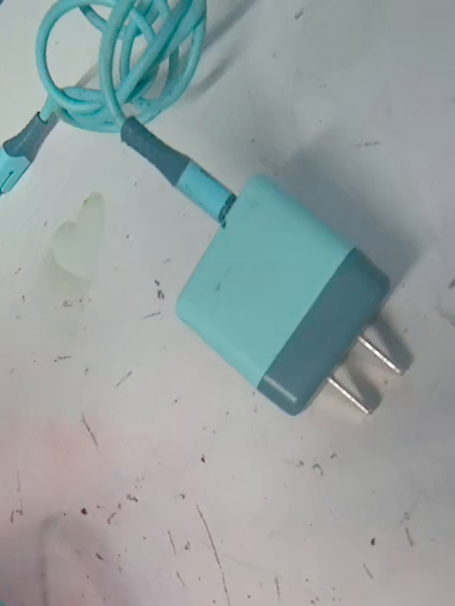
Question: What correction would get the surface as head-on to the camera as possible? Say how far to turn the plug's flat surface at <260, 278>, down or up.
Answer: turn it 9 degrees down

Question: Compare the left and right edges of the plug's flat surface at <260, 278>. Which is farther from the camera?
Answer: left

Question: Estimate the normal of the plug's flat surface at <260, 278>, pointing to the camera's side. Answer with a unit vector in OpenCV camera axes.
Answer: [-0.36, -0.12, -0.93]

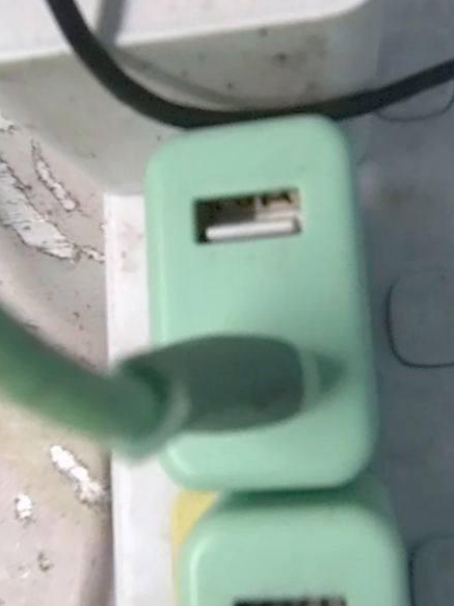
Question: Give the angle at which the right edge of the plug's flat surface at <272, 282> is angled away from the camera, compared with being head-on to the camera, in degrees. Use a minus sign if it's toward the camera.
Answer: -3

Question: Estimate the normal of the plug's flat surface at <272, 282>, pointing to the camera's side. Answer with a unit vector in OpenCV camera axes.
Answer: [-0.11, -0.14, -0.98]

